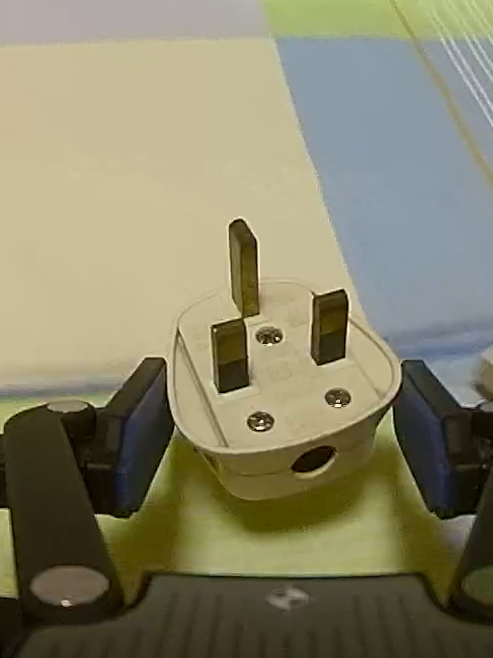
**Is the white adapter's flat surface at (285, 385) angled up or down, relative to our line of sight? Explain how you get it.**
Normal (right, down, forward): (0.03, -0.64, -0.76)
Result: up

